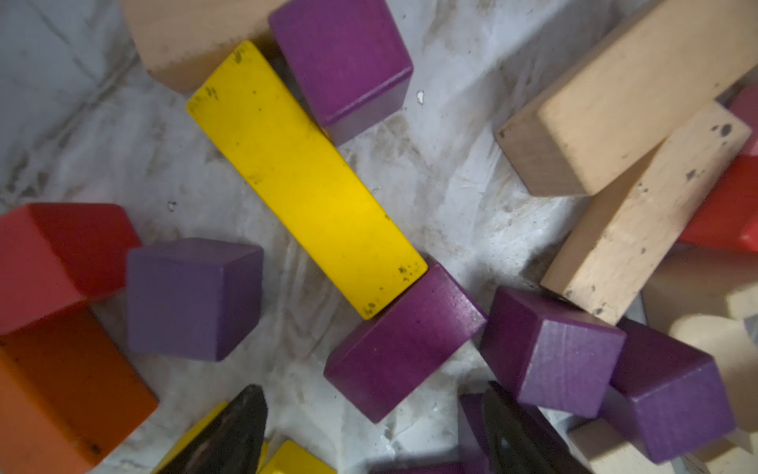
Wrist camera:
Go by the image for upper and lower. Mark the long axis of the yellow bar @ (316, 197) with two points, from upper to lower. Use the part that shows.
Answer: (213, 65) and (395, 299)
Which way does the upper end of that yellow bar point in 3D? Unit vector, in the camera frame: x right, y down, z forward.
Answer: (-0.62, -0.77, -0.14)
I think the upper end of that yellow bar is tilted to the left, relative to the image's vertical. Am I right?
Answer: yes
